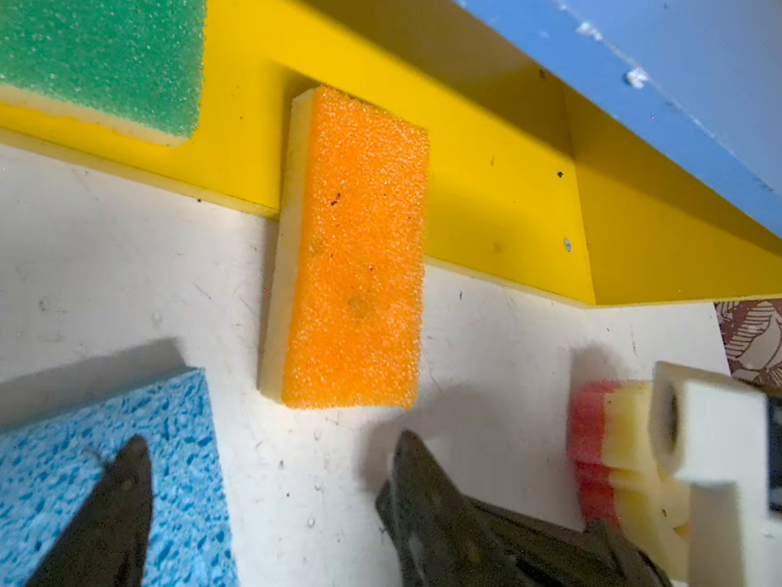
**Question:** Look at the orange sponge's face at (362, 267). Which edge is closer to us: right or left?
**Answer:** left

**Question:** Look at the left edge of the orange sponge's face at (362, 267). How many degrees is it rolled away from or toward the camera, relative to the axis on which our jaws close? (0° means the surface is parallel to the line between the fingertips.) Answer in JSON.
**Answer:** {"direction": "toward", "degrees": 31}

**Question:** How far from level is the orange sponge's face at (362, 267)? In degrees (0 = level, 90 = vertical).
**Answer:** 8 degrees

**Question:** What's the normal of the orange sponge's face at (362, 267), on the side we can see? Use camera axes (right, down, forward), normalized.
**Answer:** [0.71, 0.03, -0.71]

